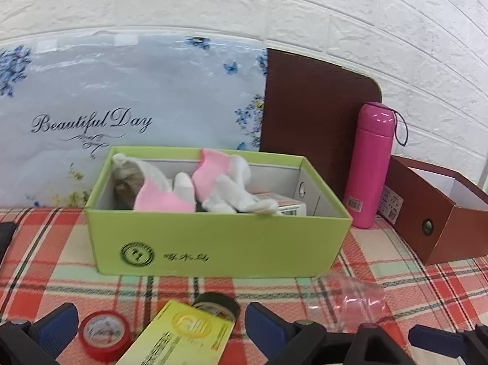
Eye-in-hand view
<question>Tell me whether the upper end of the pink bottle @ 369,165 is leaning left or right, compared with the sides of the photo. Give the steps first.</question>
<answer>Ends: upper 379,103; lower 354,226
Result: Right.</answer>
